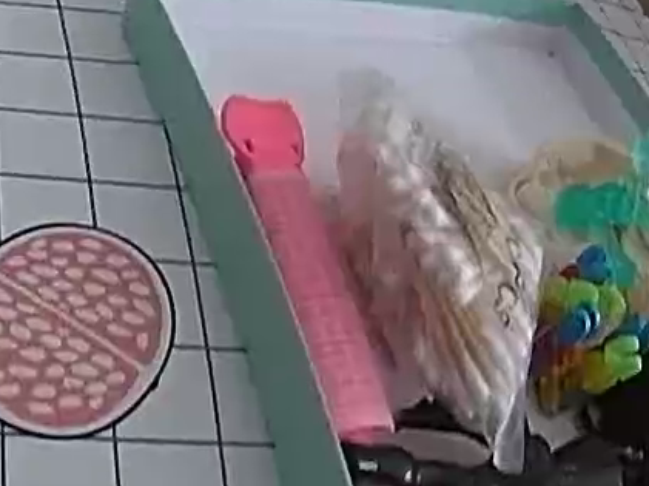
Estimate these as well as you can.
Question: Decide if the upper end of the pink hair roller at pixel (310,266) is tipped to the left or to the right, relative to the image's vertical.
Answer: to the left

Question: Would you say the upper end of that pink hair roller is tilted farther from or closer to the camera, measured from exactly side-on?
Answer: farther from the camera

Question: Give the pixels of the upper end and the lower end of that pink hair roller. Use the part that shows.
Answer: (242,91) and (365,445)

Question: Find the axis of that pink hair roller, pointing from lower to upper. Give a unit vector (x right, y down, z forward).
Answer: x=-0.31, y=-0.79, z=0.52

